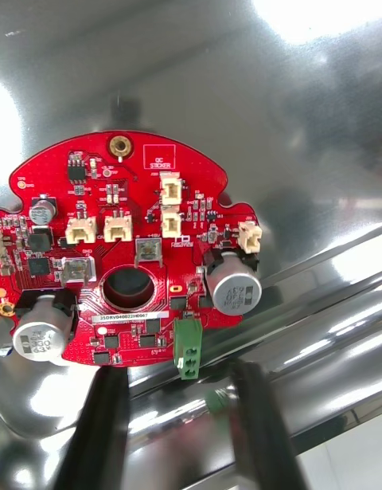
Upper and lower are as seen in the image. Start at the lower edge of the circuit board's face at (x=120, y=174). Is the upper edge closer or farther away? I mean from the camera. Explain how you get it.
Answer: Normal (right, down, forward): (0.23, 0.46, -0.86)
Result: Closer
